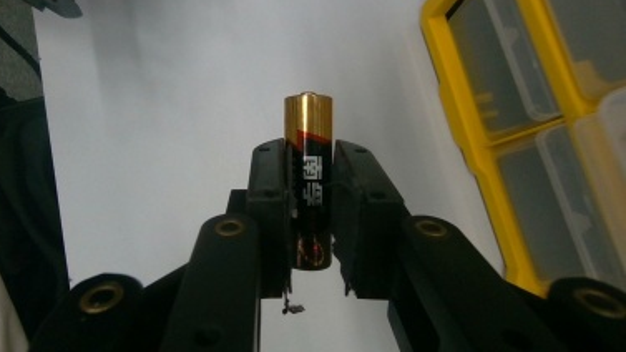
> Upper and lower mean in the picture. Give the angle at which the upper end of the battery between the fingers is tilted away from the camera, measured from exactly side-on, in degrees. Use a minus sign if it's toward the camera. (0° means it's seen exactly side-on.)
-3
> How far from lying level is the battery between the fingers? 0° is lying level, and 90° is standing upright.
9 degrees
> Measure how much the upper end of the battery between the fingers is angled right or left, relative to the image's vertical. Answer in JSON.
{"direction": "right", "degrees": 1}
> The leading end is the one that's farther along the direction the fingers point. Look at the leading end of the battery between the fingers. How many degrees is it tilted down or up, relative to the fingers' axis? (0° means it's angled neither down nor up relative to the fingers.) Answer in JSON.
{"direction": "up", "degrees": 71}
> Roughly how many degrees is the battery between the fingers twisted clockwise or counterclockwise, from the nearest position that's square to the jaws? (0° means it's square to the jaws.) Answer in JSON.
{"direction": "clockwise", "degrees": 1}
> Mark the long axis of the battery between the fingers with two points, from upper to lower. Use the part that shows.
(x=313, y=92) and (x=310, y=270)
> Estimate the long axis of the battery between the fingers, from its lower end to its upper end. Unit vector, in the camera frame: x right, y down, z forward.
[0.02, -1.00, -0.04]
